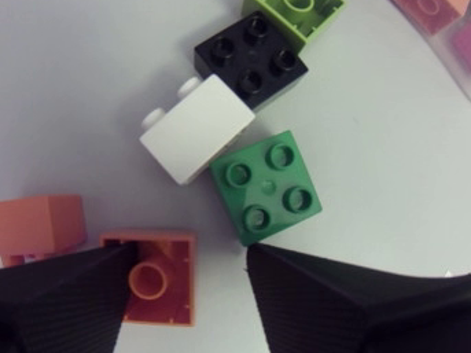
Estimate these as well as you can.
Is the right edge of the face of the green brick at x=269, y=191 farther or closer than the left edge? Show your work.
Normal (right, down, forward): [0.10, -0.05, -0.99]
Result: farther
